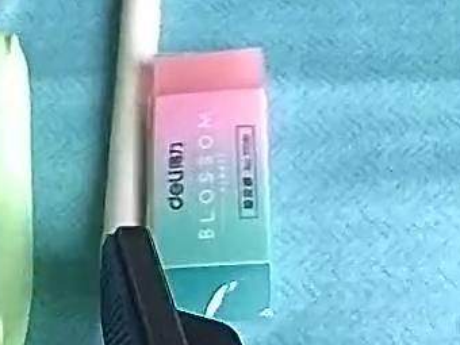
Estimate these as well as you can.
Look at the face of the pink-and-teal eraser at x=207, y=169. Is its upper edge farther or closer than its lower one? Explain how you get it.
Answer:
Normal (right, down, forward): (-0.05, -0.45, -0.89)
Result: Farther.
